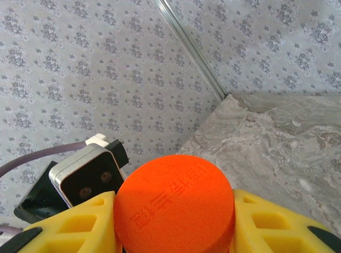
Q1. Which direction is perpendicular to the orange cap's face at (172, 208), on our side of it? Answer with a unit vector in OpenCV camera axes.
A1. x=-0.09, y=-0.76, z=-0.65

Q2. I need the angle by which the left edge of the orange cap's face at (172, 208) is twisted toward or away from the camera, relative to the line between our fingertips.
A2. 4° away

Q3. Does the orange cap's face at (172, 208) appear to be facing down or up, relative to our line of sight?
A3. Up

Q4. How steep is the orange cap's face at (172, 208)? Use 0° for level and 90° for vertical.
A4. 32°

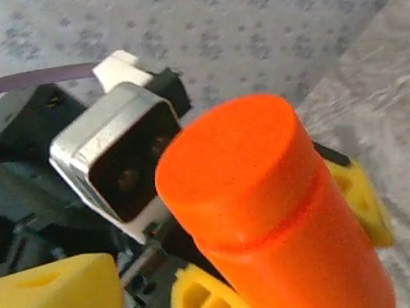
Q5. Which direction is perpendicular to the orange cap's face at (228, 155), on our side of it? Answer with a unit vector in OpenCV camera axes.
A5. x=-0.46, y=-0.67, z=-0.58

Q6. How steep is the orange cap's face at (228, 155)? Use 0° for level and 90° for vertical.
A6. 15°

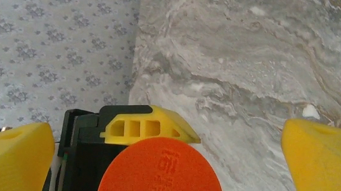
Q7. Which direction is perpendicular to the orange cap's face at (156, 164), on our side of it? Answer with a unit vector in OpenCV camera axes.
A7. x=-0.02, y=-0.17, z=-0.99

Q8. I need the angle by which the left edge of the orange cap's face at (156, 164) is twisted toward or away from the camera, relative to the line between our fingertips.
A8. 2° away

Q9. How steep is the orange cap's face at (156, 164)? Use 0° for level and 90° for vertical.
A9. 52°

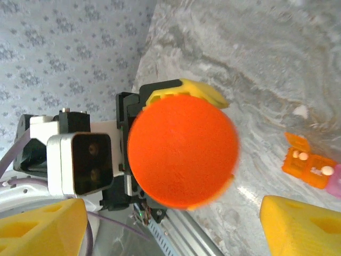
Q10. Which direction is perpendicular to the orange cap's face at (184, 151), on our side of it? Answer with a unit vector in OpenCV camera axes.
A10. x=-0.28, y=-0.05, z=-0.96

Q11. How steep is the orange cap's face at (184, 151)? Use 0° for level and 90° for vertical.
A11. 34°

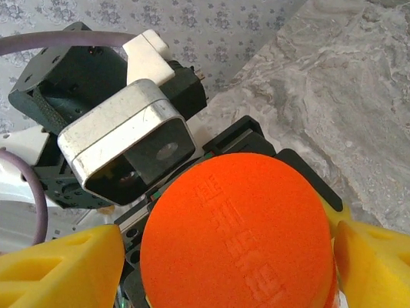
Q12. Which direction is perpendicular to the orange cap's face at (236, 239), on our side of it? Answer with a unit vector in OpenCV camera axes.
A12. x=-0.28, y=-0.51, z=-0.82

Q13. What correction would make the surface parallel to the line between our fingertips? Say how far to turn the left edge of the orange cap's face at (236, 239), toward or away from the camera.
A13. Turn it 12° toward the camera

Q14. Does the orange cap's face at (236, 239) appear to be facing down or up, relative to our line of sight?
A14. Up

